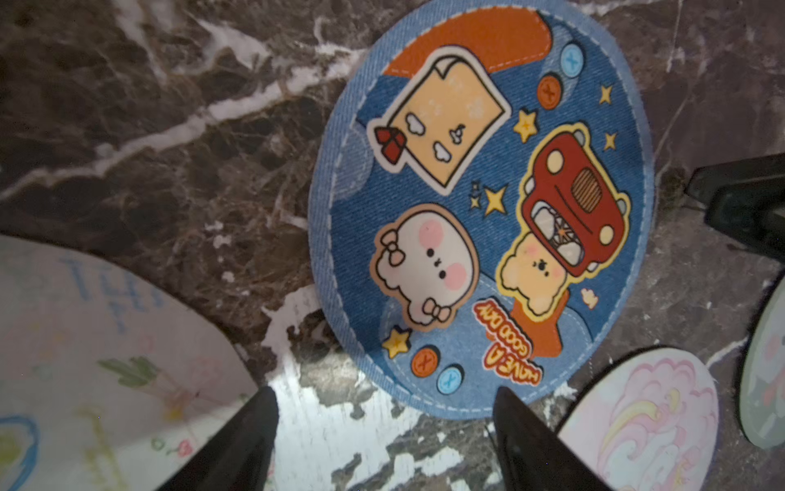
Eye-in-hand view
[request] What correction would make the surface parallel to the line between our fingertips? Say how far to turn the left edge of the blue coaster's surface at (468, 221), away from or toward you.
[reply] turn it 17° away from me
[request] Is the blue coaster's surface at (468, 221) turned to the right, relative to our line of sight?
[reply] yep
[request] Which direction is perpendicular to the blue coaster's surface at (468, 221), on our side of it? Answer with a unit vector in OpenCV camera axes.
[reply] x=0.31, y=0.15, z=-0.94
